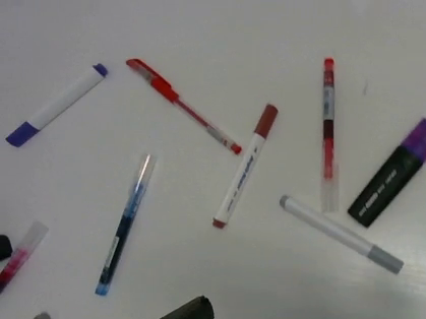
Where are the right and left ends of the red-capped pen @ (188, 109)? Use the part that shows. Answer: (239, 153) and (128, 58)
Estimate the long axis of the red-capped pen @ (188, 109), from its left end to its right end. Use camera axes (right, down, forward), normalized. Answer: [0.67, 0.59, -0.46]
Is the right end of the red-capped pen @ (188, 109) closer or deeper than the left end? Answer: Closer.
